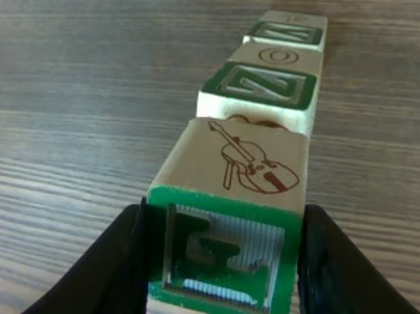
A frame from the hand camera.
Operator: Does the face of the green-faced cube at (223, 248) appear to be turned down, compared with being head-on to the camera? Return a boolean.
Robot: true
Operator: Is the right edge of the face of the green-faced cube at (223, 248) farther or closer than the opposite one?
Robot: closer
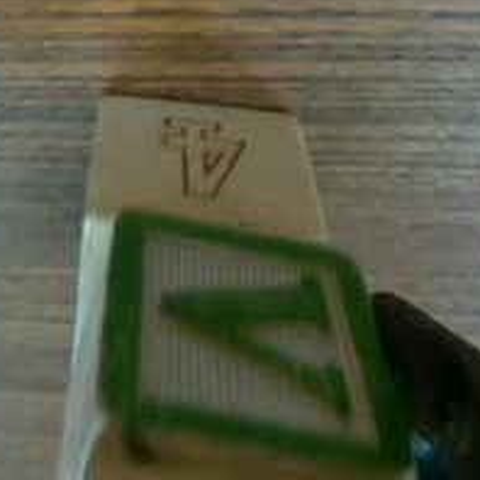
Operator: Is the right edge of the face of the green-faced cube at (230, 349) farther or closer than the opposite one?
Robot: farther
